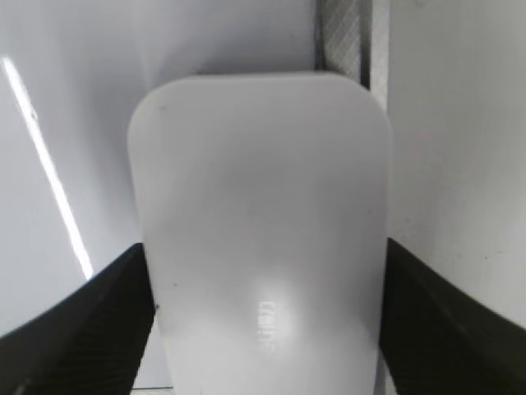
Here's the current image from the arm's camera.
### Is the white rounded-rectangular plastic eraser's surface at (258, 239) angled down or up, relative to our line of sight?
Down.

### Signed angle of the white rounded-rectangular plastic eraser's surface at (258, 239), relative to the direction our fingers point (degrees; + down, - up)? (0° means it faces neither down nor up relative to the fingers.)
-5

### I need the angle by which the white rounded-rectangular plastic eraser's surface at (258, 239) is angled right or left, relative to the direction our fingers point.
3 degrees left.

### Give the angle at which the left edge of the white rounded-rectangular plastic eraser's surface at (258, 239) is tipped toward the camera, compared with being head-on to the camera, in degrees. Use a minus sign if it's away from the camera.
-2

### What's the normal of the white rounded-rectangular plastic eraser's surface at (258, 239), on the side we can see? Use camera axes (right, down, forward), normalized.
(-0.02, 0.37, -0.93)

